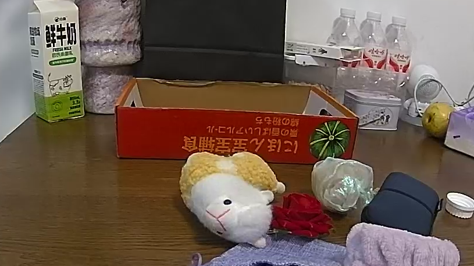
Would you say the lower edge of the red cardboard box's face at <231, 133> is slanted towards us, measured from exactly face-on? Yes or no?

no

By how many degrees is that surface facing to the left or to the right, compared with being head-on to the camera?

7° right

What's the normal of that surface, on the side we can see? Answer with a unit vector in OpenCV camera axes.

[0.13, 0.34, -0.93]

